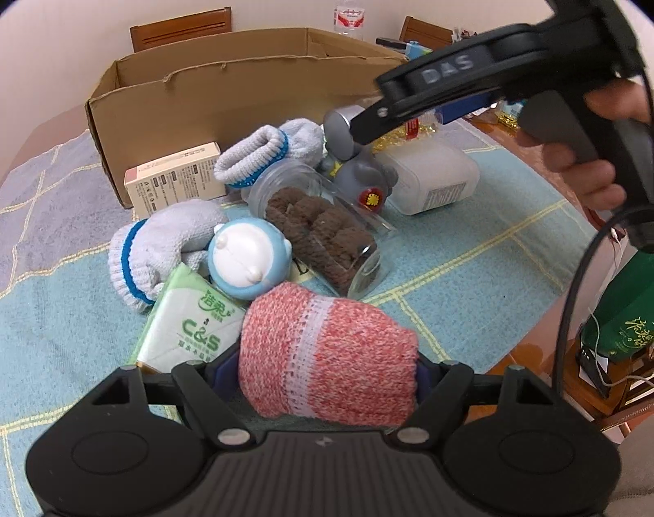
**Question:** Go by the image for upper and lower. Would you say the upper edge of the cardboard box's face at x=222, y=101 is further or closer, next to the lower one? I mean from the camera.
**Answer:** closer

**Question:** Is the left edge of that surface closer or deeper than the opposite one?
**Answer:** closer

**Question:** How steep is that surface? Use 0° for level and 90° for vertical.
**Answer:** 88°

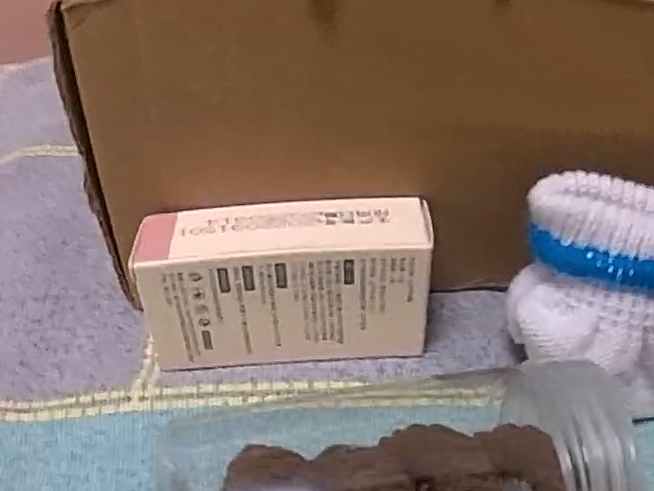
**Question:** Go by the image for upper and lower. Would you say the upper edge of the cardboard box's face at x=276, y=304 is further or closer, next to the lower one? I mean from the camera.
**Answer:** closer

